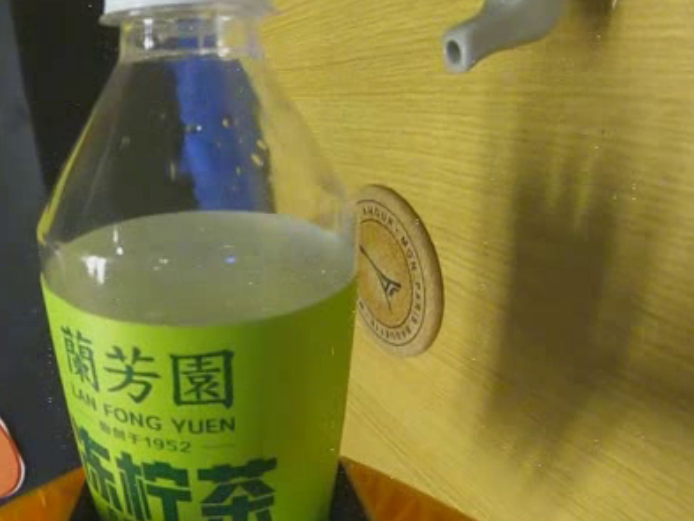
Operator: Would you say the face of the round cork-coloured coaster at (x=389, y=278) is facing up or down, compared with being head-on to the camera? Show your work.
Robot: Normal (right, down, forward): x=-0.88, y=0.23, z=-0.42
Result: Down
